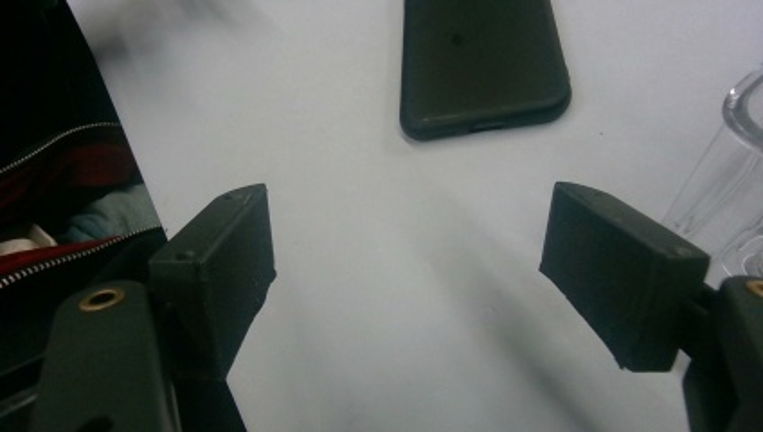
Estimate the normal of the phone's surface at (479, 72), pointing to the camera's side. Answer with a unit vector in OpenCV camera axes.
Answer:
(-0.31, -0.44, -0.84)
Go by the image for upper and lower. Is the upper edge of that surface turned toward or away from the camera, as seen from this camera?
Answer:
away from the camera
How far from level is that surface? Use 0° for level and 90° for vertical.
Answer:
1°
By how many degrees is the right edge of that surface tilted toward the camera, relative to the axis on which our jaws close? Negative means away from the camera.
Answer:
19
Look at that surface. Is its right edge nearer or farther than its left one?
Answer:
nearer
